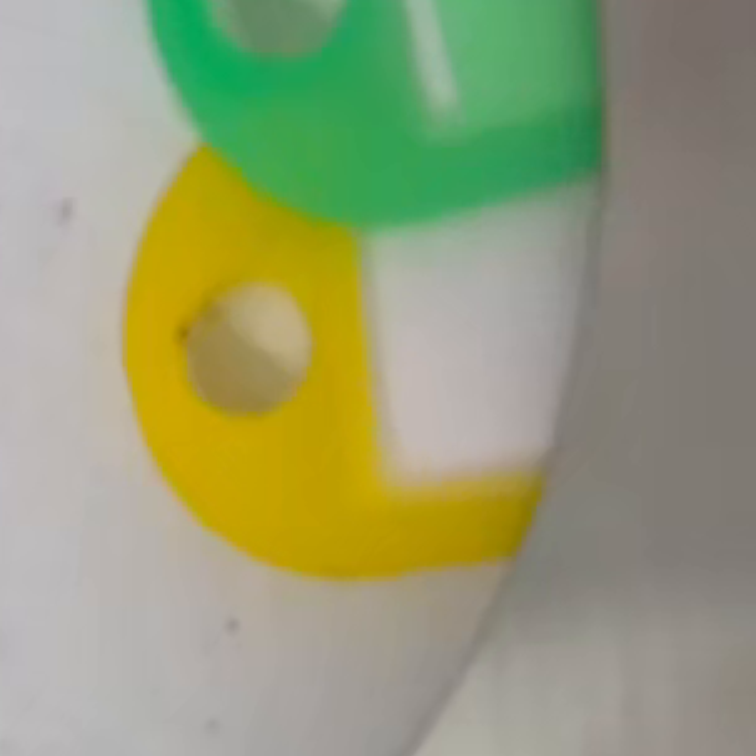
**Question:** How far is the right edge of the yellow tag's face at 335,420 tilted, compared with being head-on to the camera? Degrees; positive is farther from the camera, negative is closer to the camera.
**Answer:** 5

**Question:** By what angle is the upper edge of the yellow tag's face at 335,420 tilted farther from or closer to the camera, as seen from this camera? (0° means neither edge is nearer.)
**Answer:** Farther from the camera by 3 degrees

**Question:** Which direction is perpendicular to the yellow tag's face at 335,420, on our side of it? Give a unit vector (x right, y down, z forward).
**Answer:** x=0.11, y=-0.08, z=-0.99

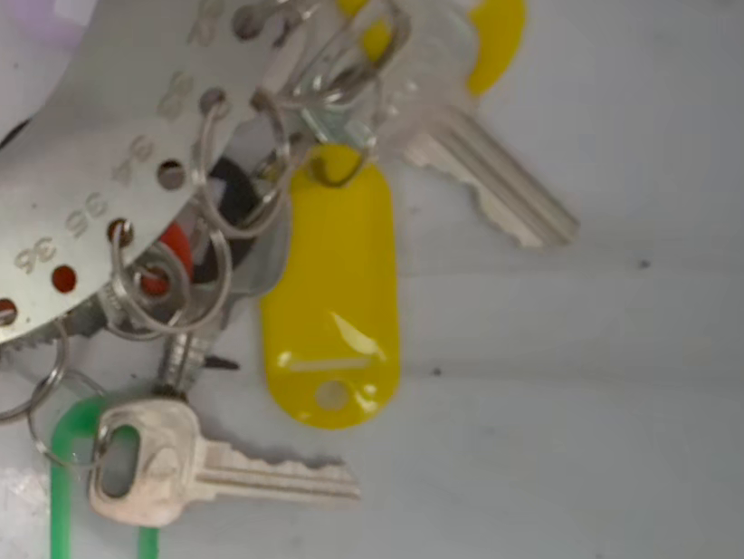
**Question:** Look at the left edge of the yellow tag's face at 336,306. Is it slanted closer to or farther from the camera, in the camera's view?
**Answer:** Closer to the camera

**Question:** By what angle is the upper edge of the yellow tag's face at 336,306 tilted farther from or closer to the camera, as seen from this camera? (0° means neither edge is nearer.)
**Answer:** Closer to the camera by 14 degrees

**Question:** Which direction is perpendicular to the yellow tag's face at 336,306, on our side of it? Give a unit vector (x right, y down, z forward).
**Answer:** x=0.35, y=0.20, z=-0.91

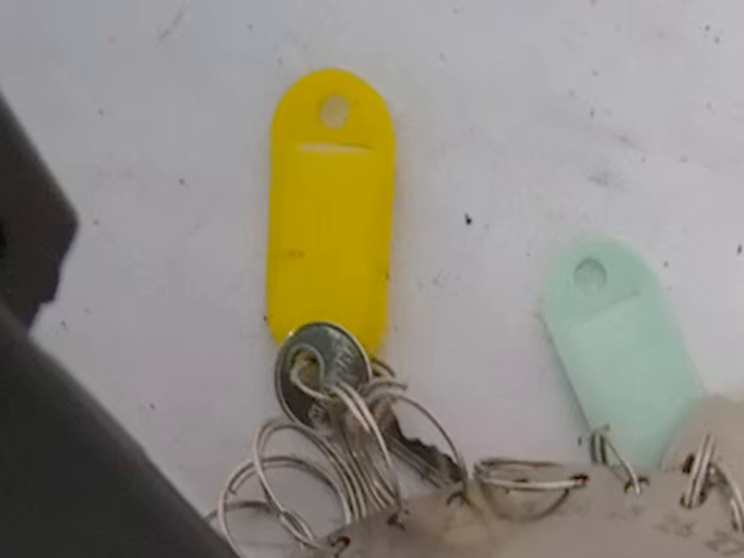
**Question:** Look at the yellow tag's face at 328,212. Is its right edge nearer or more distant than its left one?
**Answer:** Nearer

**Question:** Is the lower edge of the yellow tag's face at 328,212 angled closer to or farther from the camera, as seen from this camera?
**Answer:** Closer to the camera

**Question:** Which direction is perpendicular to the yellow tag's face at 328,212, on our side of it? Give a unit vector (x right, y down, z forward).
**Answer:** x=-0.17, y=-0.46, z=-0.87

